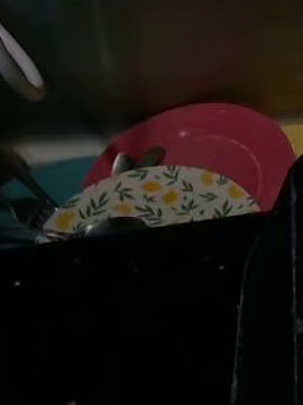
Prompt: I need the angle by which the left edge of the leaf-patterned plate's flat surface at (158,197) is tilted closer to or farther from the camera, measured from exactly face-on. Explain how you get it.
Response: Normal (right, down, forward): (-0.11, -0.70, -0.71)
Result: farther by 8 degrees

